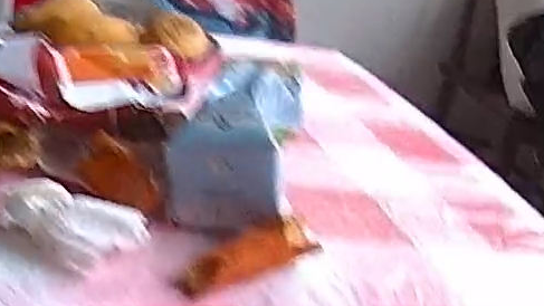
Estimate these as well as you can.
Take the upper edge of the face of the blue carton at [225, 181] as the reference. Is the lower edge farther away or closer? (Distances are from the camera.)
farther away
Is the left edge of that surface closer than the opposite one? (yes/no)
no
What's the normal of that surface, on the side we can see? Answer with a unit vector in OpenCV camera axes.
x=-0.09, y=0.37, z=-0.93
